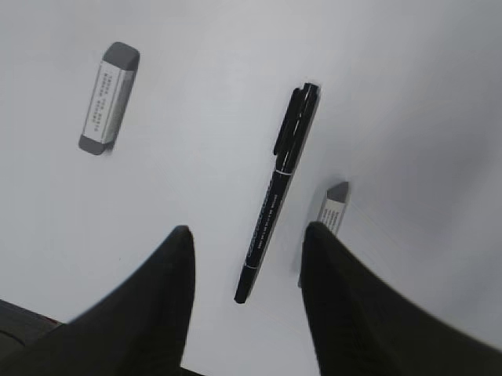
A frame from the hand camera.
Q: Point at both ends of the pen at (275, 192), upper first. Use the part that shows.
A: (309, 83) and (240, 303)
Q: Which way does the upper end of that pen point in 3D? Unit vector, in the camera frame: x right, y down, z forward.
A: (0.26, -0.90, -0.34)
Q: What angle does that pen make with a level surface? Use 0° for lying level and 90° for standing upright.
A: 0 degrees
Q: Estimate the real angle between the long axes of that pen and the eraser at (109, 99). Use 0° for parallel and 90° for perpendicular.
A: 6 degrees
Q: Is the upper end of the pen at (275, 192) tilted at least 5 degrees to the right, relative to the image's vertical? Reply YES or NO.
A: YES
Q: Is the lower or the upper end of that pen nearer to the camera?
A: the upper end
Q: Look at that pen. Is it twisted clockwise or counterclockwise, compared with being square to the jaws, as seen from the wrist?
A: clockwise
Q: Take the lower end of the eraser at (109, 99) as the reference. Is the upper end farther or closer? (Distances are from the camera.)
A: closer
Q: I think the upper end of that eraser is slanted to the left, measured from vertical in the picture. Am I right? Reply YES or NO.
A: NO
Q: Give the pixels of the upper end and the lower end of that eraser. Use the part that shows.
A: (125, 44) and (94, 154)
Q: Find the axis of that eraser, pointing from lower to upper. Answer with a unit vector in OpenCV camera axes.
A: (0.36, -0.88, -0.30)
